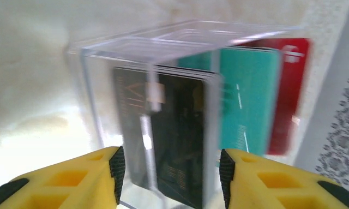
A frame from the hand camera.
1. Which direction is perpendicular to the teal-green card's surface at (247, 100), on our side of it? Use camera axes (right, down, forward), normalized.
(-0.39, 0.45, -0.80)
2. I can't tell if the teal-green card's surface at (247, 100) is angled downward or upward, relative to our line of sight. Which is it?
down
